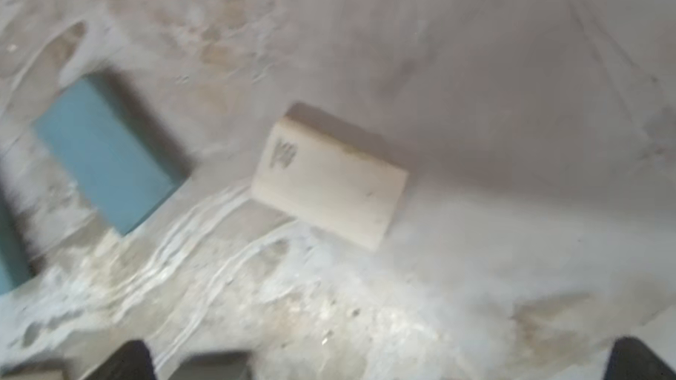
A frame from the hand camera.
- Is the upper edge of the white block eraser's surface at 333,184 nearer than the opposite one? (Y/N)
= Y
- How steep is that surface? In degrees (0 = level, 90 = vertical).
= 1 degree
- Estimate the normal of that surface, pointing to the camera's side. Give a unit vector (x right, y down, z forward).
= x=-0.13, y=0.23, z=-0.96
